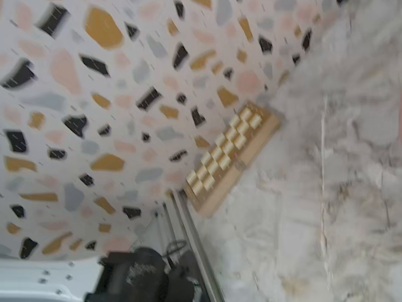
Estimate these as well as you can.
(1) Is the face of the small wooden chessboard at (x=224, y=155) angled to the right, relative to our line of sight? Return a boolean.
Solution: false
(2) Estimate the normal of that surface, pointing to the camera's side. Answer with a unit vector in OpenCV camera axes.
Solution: x=-0.74, y=-0.52, z=-0.43
